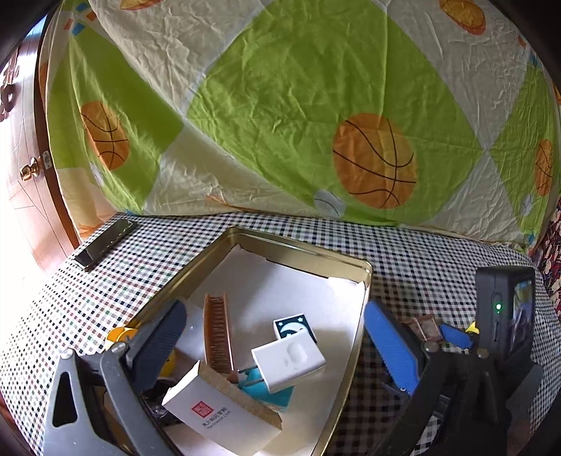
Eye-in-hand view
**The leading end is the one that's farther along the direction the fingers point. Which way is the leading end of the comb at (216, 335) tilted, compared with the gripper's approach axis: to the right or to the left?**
left

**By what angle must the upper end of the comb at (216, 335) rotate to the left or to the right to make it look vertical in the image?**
turn it right by 4 degrees

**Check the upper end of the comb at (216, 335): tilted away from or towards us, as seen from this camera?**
away

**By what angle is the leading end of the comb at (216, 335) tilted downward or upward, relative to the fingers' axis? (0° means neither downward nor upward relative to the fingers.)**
up by 22 degrees

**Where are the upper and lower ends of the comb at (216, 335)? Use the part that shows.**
(214, 293) and (220, 376)

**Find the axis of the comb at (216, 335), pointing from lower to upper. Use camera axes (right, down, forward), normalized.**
[-0.23, -0.55, 0.80]

